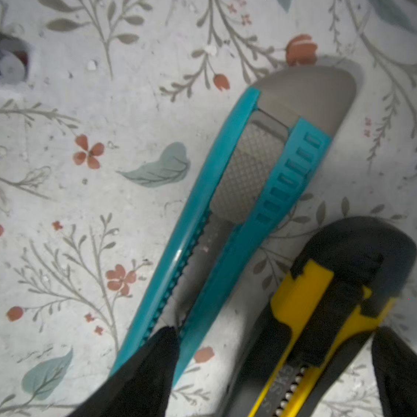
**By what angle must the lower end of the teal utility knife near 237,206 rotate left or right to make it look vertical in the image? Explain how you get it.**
Ends: lower 127,380; upper 330,57
Result: turn it 32 degrees right

